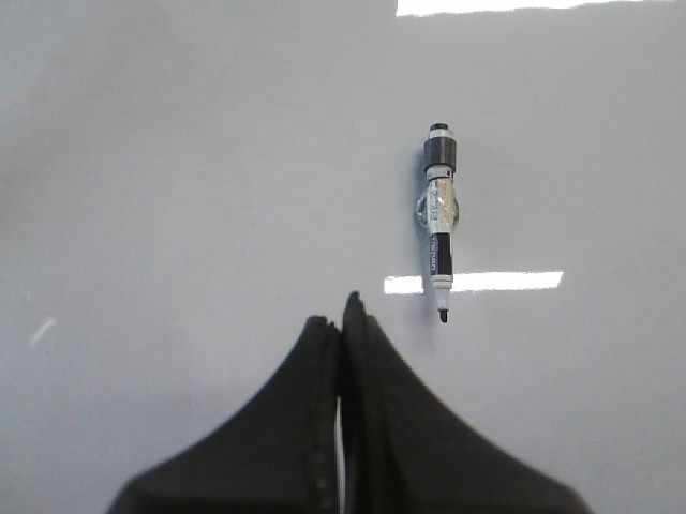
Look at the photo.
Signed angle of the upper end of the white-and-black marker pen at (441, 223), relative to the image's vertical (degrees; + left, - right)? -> 2
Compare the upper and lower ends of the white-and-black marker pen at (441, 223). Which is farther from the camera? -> The upper end
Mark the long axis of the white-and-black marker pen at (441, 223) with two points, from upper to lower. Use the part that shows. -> (438, 123) and (443, 322)
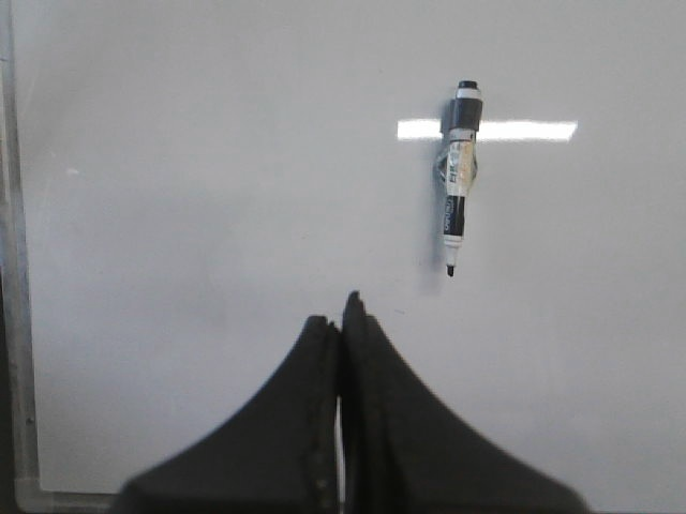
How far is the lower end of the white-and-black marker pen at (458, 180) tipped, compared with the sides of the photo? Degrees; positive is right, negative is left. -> -6
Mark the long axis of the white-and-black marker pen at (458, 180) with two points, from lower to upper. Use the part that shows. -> (449, 275) and (469, 80)
